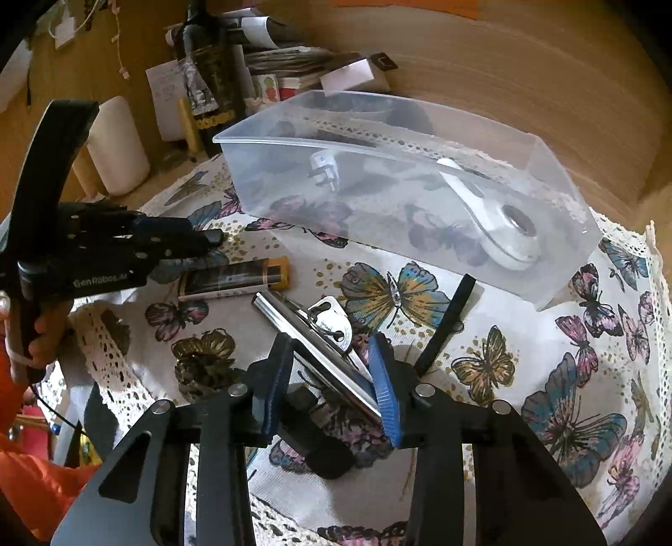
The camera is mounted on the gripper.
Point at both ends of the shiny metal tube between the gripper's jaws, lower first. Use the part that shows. <383, 420> and <262, 287>
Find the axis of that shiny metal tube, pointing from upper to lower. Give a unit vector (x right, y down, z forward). [0.66, 0.58, -0.48]
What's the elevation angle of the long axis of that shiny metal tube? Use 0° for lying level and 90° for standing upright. 0°
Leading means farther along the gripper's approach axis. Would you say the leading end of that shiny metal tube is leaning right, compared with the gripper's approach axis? no
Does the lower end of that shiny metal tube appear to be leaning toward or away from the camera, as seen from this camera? toward
